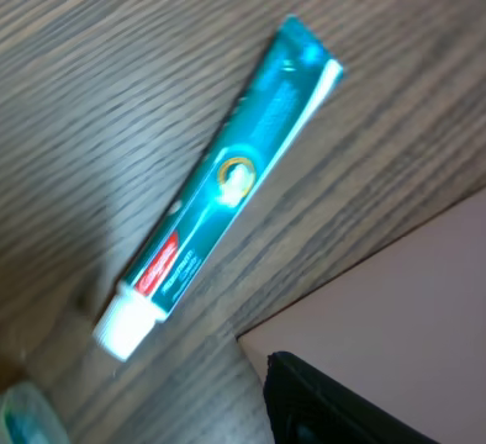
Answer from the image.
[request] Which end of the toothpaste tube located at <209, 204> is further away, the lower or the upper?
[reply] The upper end.
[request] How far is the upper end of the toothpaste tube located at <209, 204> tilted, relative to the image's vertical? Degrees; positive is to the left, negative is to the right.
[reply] -35
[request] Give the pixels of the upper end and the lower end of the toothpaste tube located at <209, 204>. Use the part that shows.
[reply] <326, 33> and <107, 350>
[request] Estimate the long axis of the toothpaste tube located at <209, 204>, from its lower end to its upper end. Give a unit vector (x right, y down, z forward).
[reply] x=0.51, y=-0.80, z=0.31
